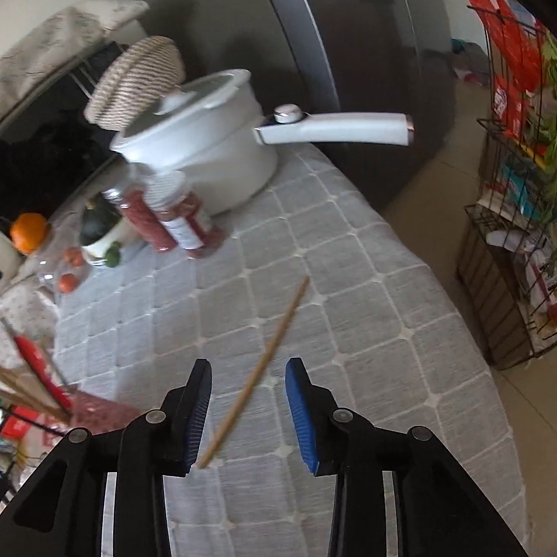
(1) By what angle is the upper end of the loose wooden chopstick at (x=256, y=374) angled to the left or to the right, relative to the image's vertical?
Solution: 29° right
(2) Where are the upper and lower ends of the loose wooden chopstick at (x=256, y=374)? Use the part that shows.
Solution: (x=308, y=277) and (x=201, y=468)
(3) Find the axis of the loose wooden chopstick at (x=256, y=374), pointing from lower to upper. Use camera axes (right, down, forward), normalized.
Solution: (0.45, -0.81, 0.39)
